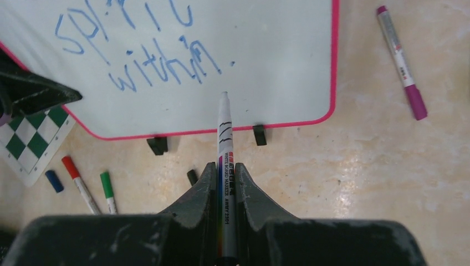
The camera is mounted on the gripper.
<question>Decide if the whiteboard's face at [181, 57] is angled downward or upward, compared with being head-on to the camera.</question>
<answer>Down.</answer>
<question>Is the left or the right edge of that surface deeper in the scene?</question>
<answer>Left.</answer>
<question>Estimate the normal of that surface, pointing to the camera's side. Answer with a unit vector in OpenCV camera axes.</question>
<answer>(-0.16, 0.74, -0.66)</answer>
